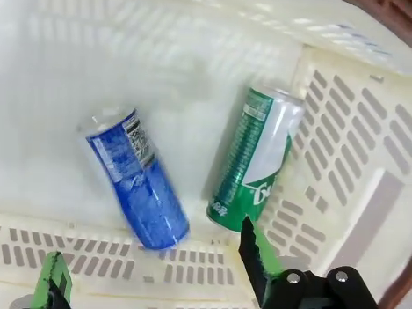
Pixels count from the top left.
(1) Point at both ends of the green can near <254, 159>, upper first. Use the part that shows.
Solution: <279, 89> and <225, 228>
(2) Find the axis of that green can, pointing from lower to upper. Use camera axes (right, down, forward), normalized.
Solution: [0.31, -0.89, -0.33]
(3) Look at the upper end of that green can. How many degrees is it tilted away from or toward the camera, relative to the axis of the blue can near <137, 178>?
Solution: Away from the camera by 12°
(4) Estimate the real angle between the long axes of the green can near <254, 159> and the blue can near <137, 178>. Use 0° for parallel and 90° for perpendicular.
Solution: 37°
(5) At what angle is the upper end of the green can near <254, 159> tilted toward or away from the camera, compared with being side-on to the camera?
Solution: Toward the camera by 18°
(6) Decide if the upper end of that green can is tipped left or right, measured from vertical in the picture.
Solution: Right
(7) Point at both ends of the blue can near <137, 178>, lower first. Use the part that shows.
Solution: <171, 247> and <103, 108>
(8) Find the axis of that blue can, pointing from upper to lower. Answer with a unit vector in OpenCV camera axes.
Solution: [0.31, 0.85, 0.43]
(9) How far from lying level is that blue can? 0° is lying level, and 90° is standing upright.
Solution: 5°
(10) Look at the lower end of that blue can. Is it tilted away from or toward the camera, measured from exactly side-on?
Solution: Away from the camera
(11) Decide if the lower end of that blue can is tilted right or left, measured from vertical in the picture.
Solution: Right
